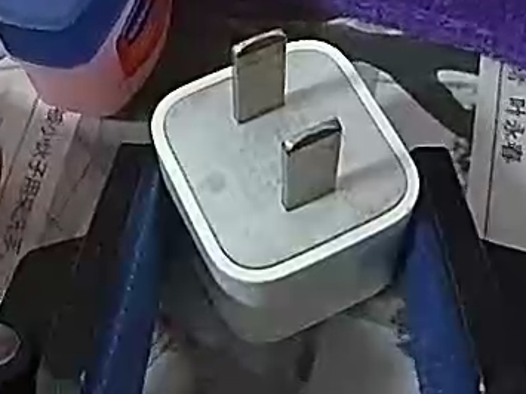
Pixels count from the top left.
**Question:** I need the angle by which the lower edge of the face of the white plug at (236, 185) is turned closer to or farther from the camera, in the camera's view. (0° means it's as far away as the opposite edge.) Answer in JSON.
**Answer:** {"direction": "closer", "degrees": 22}

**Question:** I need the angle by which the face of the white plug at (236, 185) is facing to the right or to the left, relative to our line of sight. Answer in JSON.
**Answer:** {"direction": "none", "degrees": 0}

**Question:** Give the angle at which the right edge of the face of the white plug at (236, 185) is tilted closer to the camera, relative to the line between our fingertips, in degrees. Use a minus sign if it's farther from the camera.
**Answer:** -2

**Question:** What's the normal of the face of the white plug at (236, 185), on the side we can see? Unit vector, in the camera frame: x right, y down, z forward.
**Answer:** [0.02, -0.37, -0.93]

